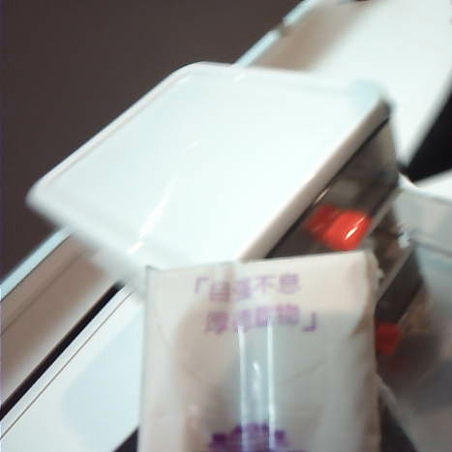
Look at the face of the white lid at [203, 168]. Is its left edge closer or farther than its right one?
farther
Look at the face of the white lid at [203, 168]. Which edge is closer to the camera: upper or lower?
lower
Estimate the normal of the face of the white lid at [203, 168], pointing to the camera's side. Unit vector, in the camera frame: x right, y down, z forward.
x=-0.44, y=-0.66, z=-0.61
